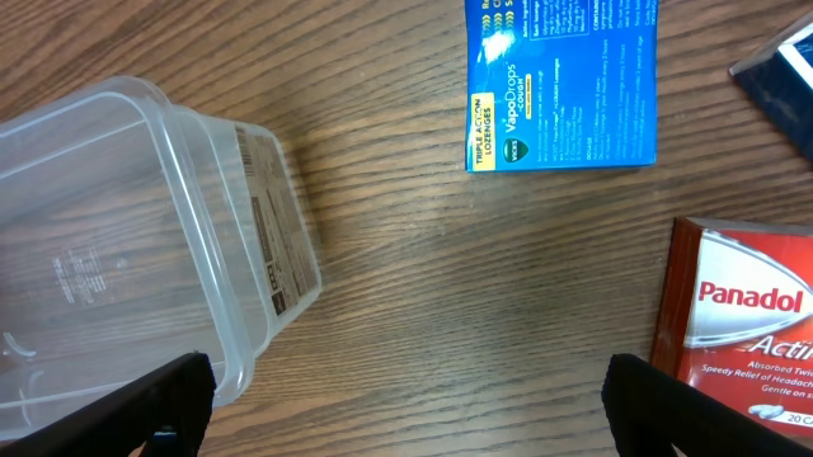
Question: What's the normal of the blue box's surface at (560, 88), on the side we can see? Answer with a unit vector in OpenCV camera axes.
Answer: [-0.23, 0.19, -0.95]

